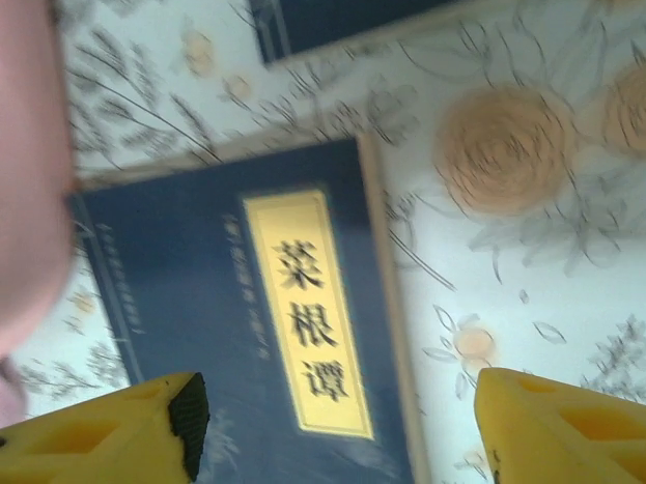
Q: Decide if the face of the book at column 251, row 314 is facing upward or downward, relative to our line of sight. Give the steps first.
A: Normal (right, down, forward): [-0.35, 0.29, -0.89]
Result: Down
